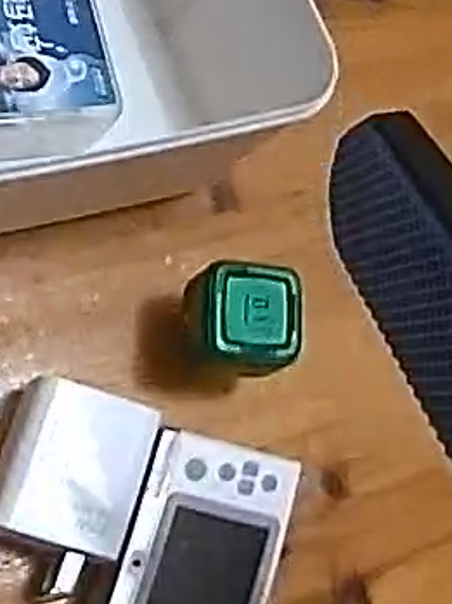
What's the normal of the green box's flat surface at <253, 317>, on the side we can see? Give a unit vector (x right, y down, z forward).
[0.43, -0.24, -0.87]

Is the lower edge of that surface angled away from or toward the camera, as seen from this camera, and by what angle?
15° toward the camera

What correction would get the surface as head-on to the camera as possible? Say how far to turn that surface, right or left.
Turn it 27° left

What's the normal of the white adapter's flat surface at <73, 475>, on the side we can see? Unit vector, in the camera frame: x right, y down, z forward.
[0.43, -0.26, -0.86]

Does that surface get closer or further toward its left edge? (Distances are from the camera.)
Closer

